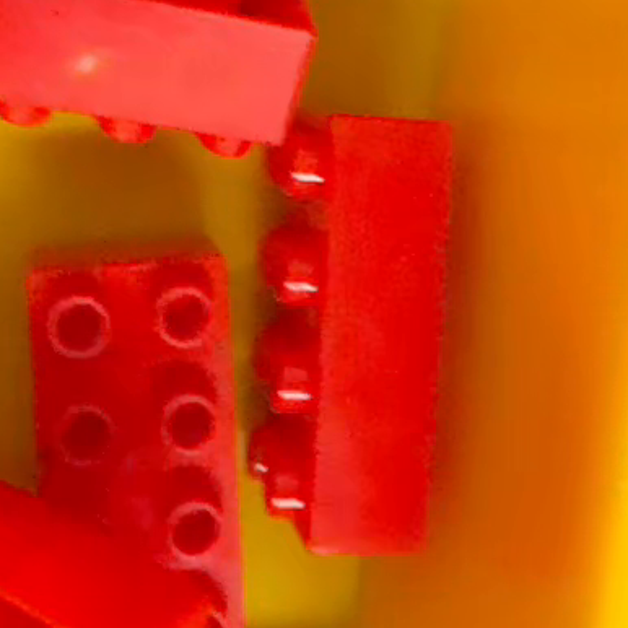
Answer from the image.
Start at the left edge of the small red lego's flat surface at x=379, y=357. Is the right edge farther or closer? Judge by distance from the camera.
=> Farther.
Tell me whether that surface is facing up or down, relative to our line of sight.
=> Down.
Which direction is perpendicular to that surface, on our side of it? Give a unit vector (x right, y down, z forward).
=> x=0.23, y=0.17, z=-0.96
